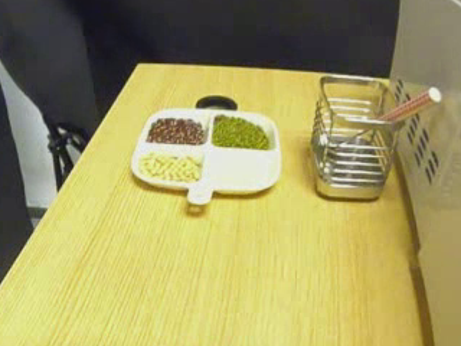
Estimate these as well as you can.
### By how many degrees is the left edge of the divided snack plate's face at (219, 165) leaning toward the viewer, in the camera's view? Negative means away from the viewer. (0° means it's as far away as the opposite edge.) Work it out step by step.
Normal (right, down, forward): x=0.06, y=-0.79, z=-0.62
Result: 4

